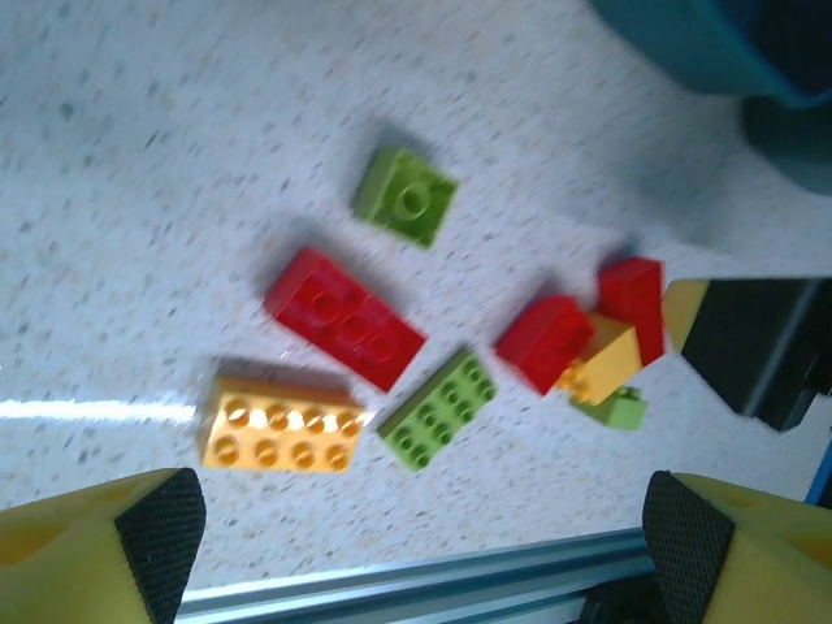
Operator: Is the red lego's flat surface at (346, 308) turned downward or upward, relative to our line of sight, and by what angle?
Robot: 15 deg down
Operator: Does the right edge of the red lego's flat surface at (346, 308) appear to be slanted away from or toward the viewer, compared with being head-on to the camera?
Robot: away
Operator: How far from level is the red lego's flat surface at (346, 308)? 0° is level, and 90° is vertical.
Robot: 2 deg
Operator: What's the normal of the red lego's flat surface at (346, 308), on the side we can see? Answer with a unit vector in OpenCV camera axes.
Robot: x=0.48, y=0.25, z=-0.84
